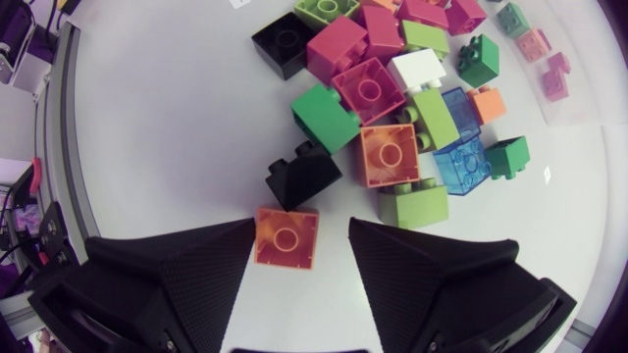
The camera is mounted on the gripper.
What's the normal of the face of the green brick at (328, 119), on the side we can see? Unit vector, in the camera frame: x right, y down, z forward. x=-0.01, y=0.02, z=-1.00
